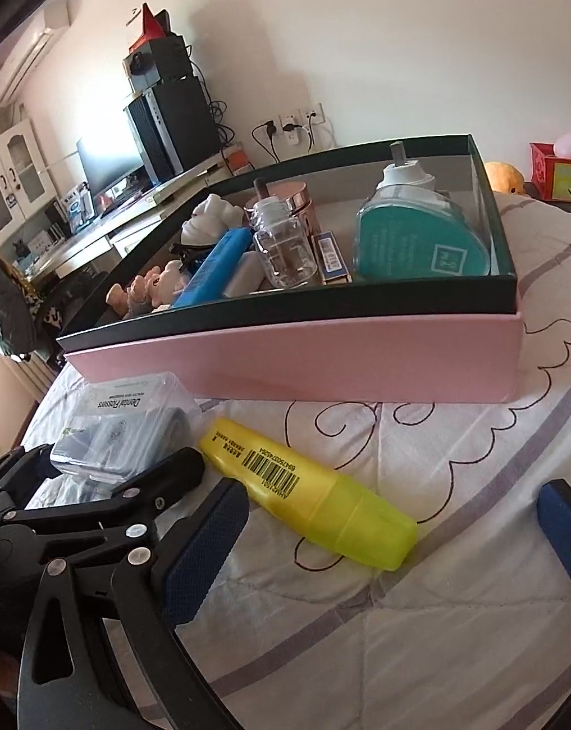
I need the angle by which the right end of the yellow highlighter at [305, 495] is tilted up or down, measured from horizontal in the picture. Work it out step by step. Ends: right [409, 552]; left [207, 429]
Result: down by 31 degrees
